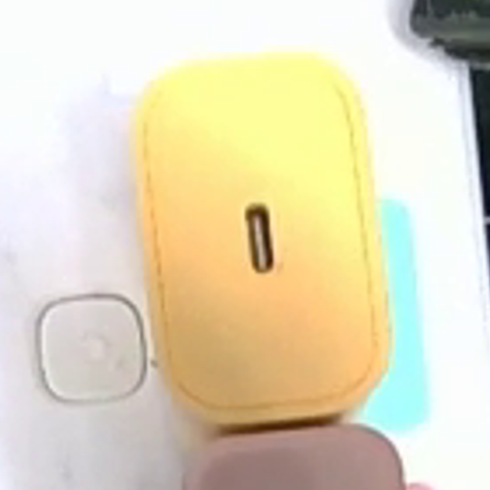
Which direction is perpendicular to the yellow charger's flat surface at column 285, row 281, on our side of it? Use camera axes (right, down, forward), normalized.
x=0.00, y=-0.29, z=-0.96
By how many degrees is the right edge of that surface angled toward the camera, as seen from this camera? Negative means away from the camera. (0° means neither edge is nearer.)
-2
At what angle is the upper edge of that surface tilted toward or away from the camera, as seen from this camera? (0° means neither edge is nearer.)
Away by 16 degrees
